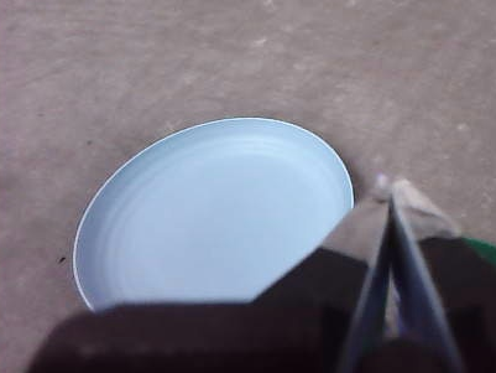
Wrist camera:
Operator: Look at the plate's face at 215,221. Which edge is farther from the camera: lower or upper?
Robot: upper
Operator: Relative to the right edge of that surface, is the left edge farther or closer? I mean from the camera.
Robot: farther
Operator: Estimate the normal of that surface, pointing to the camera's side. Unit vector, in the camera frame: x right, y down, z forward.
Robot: (-0.16, -0.62, -0.77)
